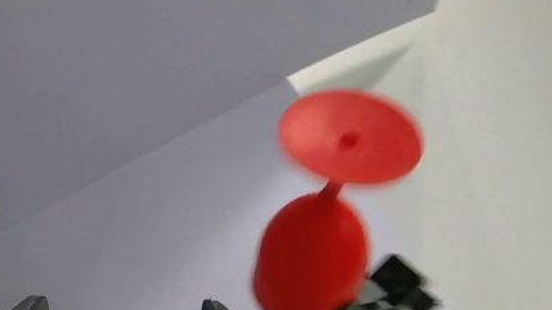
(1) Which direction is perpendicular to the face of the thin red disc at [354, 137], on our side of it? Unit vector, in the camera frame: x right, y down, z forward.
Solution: x=0.12, y=-0.61, z=-0.78
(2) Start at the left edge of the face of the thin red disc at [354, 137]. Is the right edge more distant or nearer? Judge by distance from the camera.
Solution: More distant.
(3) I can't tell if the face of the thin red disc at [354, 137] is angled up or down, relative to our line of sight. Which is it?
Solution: Up.
